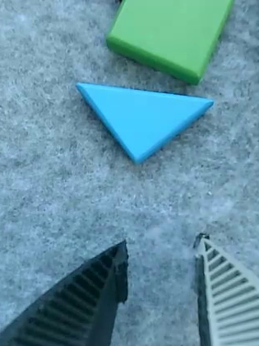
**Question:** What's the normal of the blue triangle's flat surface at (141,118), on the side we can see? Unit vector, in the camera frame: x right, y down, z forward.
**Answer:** [-0.03, -0.13, -0.99]

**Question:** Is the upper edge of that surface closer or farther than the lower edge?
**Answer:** Farther

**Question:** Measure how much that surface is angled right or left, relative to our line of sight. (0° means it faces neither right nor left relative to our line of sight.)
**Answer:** 0 degrees

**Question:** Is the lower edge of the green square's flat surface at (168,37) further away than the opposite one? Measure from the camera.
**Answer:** Nope

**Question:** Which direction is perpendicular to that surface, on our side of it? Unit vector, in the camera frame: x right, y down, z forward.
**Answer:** [-0.05, -0.11, -0.99]

